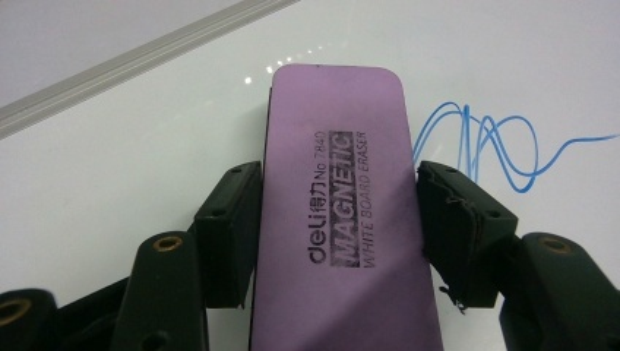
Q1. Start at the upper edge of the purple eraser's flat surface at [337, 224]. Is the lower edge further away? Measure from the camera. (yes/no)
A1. No.

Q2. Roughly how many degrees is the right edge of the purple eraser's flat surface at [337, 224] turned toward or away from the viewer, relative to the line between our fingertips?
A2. Away by 2 degrees.

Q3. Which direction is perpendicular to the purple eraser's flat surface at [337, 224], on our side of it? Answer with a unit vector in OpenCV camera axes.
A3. (0.03, -0.44, -0.90)

